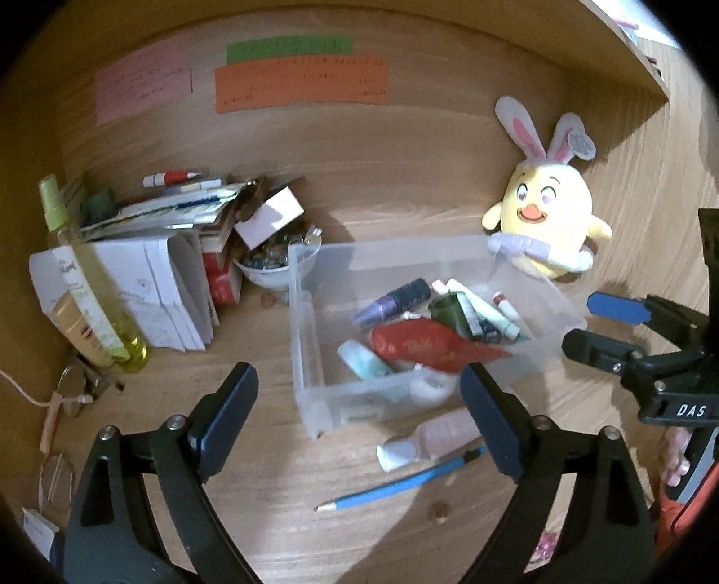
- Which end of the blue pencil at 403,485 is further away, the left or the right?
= the right end
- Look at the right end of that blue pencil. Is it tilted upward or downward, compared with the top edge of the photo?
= upward
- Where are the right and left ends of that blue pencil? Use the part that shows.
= 487,448 and 314,508
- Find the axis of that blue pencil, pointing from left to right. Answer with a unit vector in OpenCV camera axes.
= (0.96, -0.17, 0.24)
